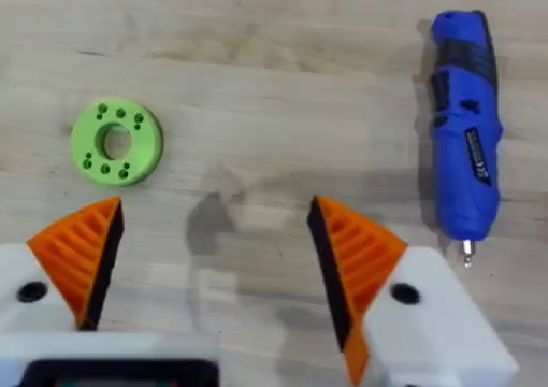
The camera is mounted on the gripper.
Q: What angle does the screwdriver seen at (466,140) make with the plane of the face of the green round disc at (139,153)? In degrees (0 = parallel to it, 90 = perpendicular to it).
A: 2 degrees
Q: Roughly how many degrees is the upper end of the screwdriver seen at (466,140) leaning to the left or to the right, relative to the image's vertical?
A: 1 degree left
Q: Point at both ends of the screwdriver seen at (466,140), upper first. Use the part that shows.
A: (464,7) and (467,267)
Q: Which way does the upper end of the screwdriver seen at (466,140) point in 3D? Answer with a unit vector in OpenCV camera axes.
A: [0.03, -1.00, 0.07]
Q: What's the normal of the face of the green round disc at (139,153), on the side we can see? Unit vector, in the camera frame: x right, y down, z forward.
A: [0.06, -0.02, -1.00]
